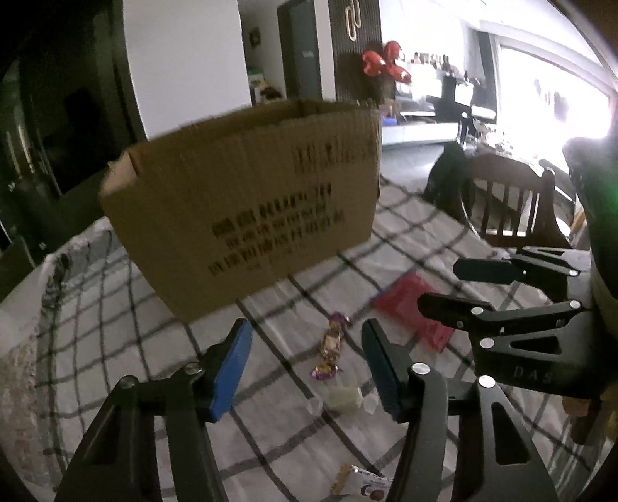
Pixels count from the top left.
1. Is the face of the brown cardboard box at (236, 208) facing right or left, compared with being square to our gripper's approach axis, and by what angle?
Right by 33 deg
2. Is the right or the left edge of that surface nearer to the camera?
Left
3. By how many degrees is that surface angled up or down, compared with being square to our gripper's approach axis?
Down by 29 deg
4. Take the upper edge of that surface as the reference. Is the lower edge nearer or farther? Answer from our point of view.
Farther
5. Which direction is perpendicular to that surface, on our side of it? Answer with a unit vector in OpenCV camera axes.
[0.50, 0.59, -0.64]
